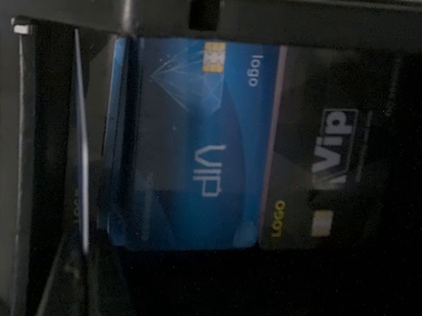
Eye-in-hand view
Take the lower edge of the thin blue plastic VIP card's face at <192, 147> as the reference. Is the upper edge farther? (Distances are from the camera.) no
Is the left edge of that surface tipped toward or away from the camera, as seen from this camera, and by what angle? toward by 20 deg
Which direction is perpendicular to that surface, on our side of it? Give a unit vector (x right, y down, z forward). x=0.35, y=0.40, z=-0.84
